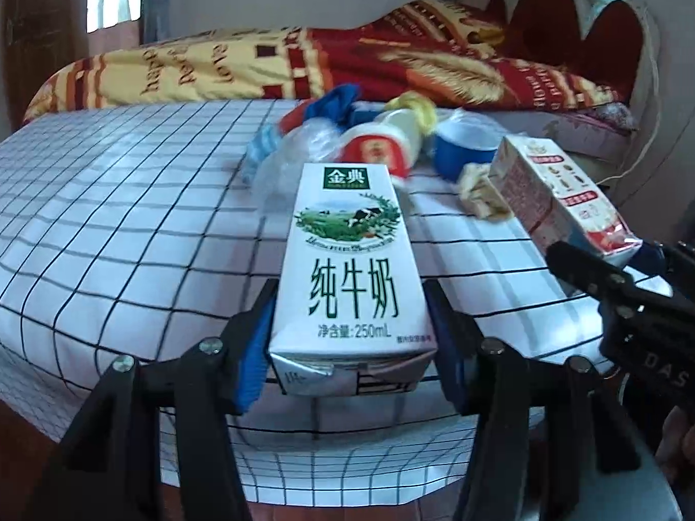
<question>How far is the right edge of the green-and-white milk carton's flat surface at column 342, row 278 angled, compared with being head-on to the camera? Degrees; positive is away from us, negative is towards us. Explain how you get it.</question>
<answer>Normal (right, down, forward): (0.04, -0.72, -0.69)
Result: 2</answer>
